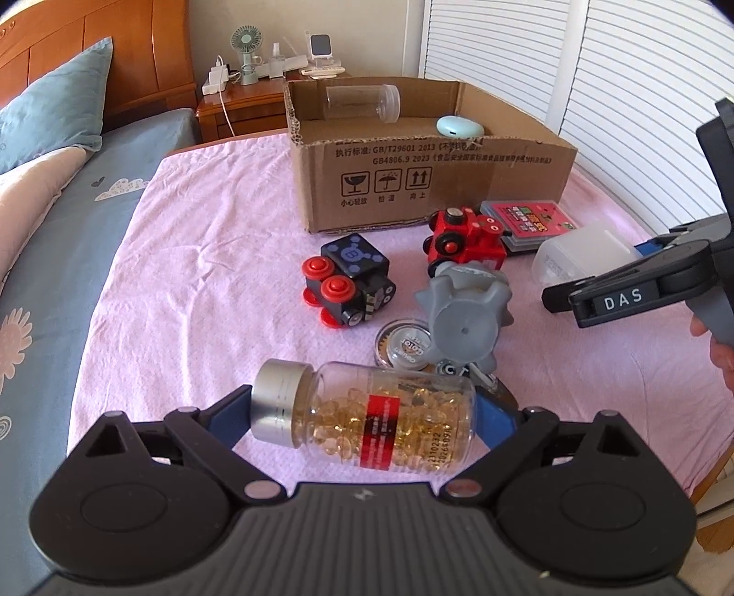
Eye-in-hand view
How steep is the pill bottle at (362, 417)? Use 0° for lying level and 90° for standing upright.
2 degrees.

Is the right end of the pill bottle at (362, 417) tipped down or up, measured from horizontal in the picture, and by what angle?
10 degrees down.

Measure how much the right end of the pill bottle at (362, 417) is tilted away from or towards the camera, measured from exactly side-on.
6 degrees towards.

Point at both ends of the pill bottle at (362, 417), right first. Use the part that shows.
(473, 433) and (251, 392)

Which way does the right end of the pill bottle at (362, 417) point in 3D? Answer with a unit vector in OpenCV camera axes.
x=0.98, y=0.14, z=-0.14

